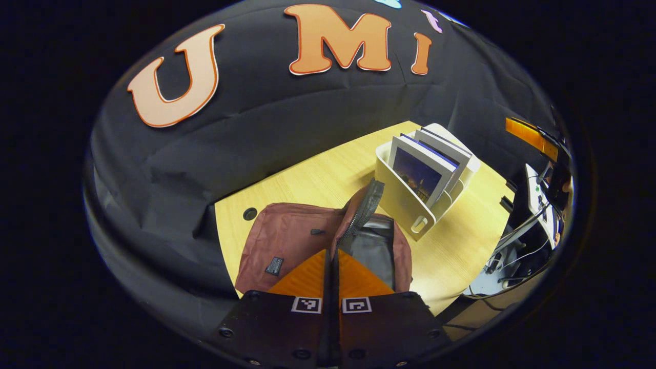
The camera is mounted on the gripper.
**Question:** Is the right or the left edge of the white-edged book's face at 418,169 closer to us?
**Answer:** The right edge

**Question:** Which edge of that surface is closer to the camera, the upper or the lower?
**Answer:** The upper edge

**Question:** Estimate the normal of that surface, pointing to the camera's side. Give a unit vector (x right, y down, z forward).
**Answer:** [-0.87, 0.42, -0.26]

